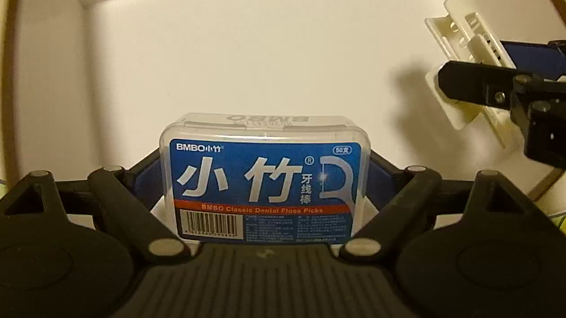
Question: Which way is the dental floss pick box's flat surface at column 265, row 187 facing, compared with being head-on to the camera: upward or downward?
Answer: down

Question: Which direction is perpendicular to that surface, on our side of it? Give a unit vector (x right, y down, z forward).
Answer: [0.03, 0.26, -0.97]

